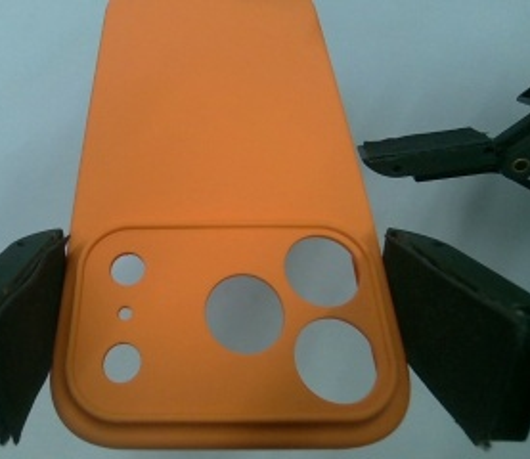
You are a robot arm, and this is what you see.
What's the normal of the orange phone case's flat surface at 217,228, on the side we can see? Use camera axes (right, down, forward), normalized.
(0.17, -0.49, -0.85)

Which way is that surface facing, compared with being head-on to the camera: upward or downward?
Upward

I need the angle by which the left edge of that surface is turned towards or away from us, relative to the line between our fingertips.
0 degrees

